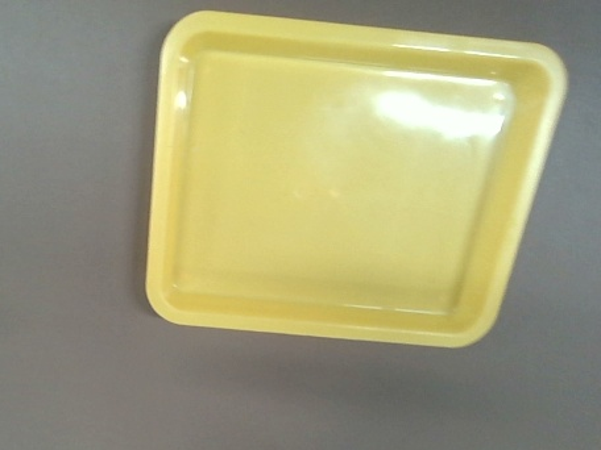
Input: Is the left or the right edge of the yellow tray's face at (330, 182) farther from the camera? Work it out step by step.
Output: Normal (right, down, forward): (0.21, 0.15, -0.97)
Result: the right edge
